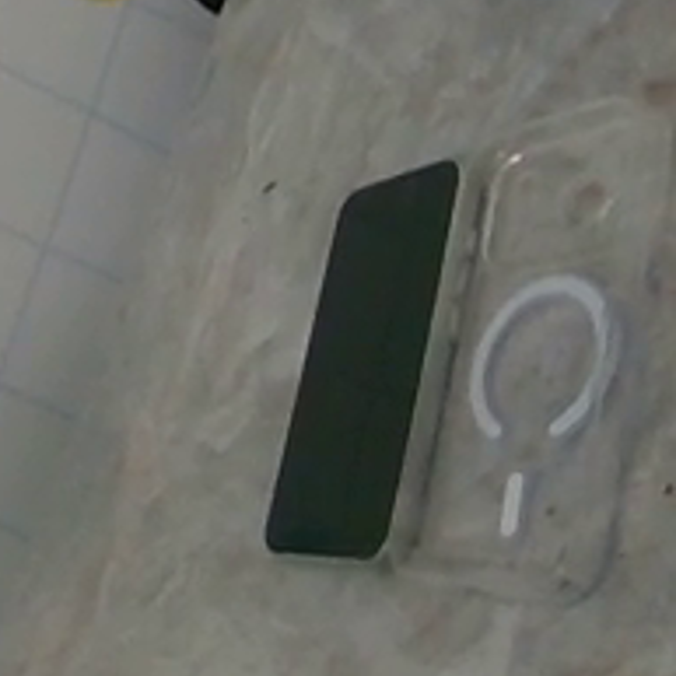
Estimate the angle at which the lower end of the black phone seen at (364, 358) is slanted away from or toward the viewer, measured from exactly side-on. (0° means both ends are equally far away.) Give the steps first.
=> Ends: lower (318, 567); upper (409, 153)
Axis, upper to lower (right, down, forward): (-0.23, 0.92, -0.31)
Result: Toward the viewer by 18 deg.
